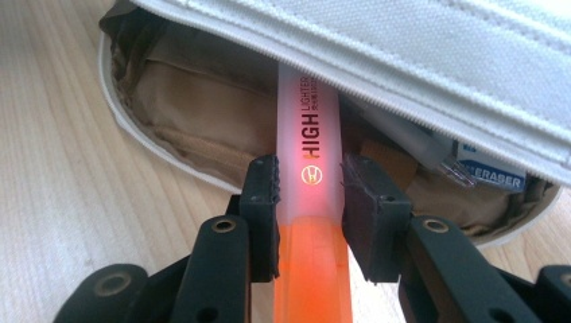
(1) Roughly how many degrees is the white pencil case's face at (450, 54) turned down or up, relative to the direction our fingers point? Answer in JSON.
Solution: {"direction": "down", "degrees": 3}
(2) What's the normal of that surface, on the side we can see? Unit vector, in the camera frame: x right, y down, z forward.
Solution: (-0.26, 0.34, -0.90)
